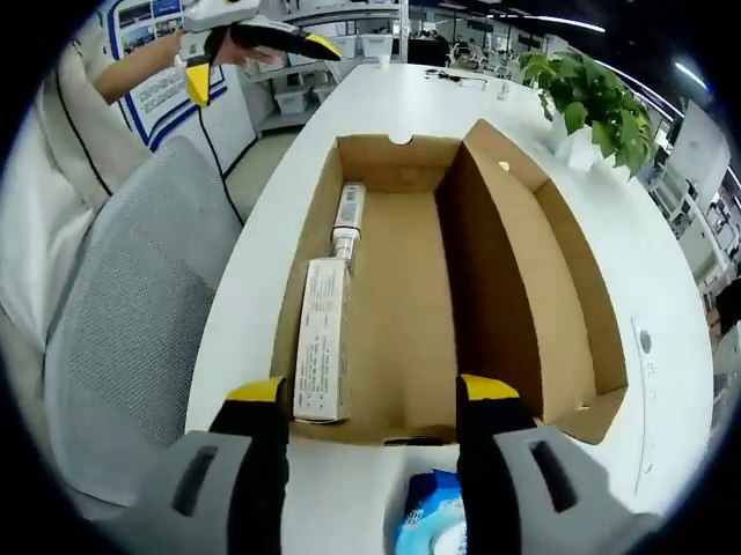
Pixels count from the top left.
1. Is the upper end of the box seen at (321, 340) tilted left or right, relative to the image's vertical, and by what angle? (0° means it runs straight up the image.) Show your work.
Ends: upper (327, 257); lower (319, 422)
Result: 3 degrees right
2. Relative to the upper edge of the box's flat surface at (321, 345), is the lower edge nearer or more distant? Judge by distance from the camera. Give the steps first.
Normal (right, down, forward): [-0.02, -0.53, -0.85]
Result: nearer
